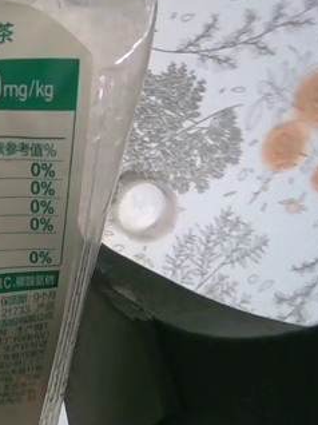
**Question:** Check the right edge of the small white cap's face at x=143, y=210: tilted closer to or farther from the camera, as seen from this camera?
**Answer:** Farther from the camera.

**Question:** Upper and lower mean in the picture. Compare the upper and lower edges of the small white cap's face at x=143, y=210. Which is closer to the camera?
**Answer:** The upper edge.

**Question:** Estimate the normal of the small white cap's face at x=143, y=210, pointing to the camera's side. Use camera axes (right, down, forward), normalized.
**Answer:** (0.43, 0.23, -0.87)

